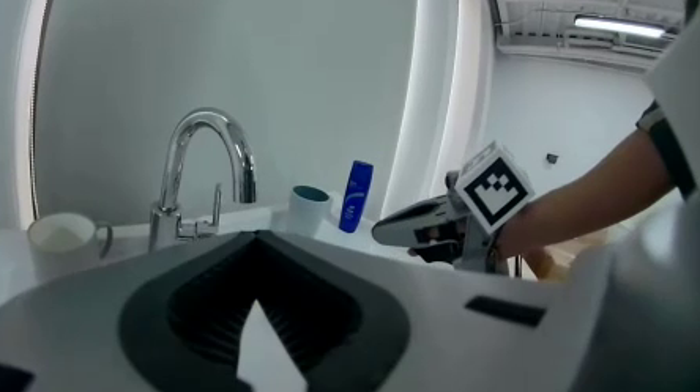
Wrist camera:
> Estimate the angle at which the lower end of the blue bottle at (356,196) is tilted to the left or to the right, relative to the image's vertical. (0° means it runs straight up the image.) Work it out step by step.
Ends: lower (346,232); upper (364,161)
Result: 14° left
